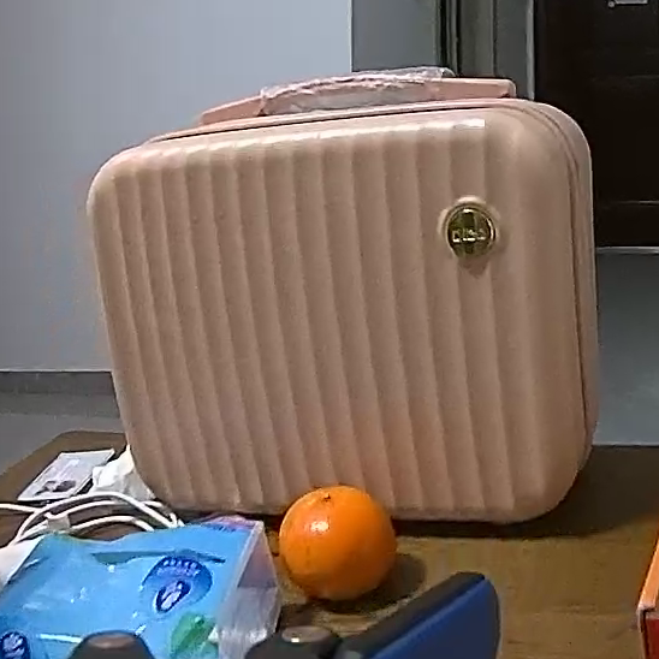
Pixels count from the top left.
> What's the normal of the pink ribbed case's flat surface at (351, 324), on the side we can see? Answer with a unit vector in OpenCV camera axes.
[-0.39, 0.28, -0.88]
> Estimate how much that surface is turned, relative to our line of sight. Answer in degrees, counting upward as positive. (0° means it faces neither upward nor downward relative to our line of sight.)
-17
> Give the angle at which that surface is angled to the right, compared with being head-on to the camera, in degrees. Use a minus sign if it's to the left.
-22
